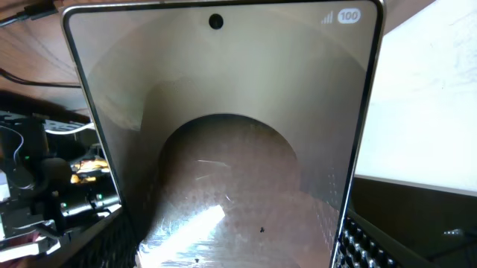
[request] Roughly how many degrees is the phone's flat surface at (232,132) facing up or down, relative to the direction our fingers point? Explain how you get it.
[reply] Normal (right, down, forward): x=-0.04, y=0.39, z=-0.92
Fingers: x=0.01, y=-0.44, z=0.90
Result: 3 degrees up
